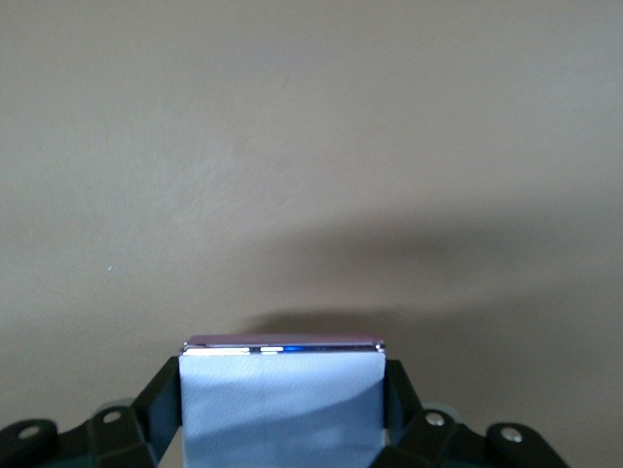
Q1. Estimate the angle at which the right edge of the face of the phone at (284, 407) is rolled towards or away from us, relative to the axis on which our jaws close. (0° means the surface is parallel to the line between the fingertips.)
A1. 1 degree away from us

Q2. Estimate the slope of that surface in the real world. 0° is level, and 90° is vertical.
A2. 4 degrees

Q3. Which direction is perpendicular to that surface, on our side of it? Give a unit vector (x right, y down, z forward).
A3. (0.02, 0.03, -1.00)

